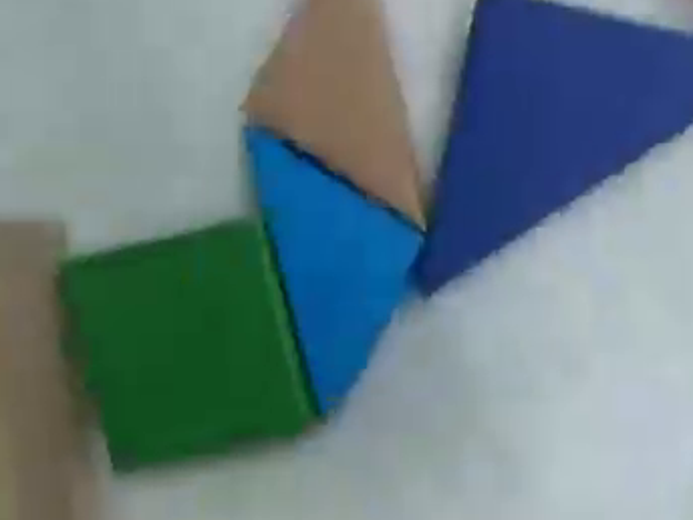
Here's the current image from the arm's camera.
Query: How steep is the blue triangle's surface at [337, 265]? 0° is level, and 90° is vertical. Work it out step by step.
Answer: Normal (right, down, forward): (-0.24, -0.02, -0.97)
Up: (-0.27, -0.02, -0.96)
Result: 2°
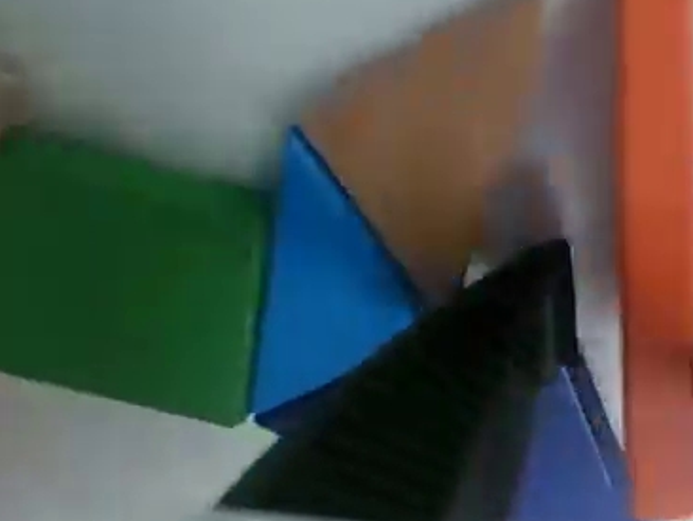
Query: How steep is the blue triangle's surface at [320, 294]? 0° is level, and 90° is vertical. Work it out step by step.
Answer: Normal (right, down, forward): (-0.27, 0.52, -0.81)
Up: (-0.26, 0.53, -0.81)
Result: 1°
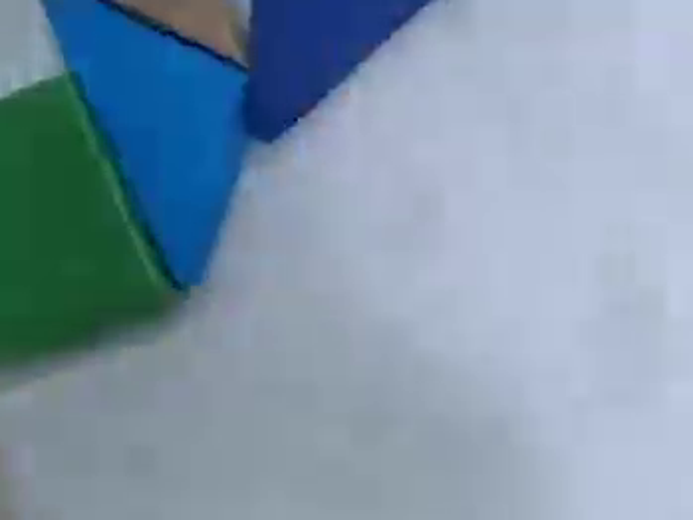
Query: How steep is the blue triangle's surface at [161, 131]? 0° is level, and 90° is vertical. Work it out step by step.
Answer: Normal (right, down, forward): (-0.29, 0.04, -0.96)
Up: (-0.31, 0.03, -0.95)
Result: 2°
